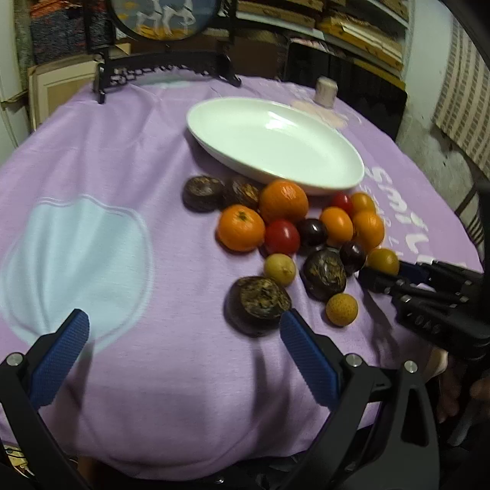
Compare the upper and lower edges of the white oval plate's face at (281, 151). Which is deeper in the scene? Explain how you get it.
Normal (right, down, forward): (0.22, -0.59, -0.78)
Result: The upper edge
